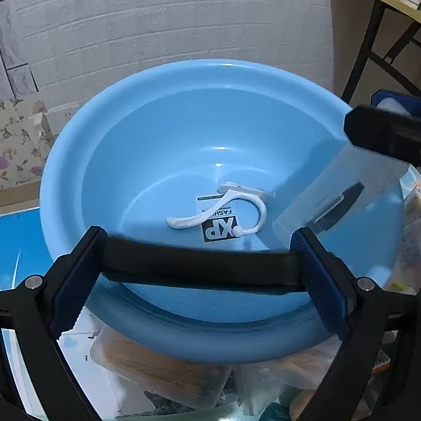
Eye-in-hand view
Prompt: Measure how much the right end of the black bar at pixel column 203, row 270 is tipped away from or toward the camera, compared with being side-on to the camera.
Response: 2 degrees away

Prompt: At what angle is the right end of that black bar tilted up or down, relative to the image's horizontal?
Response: 5 degrees down

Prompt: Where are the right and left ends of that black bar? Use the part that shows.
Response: column 307, row 273 and column 100, row 255

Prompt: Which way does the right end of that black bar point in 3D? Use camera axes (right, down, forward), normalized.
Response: x=0.99, y=0.09, z=0.04

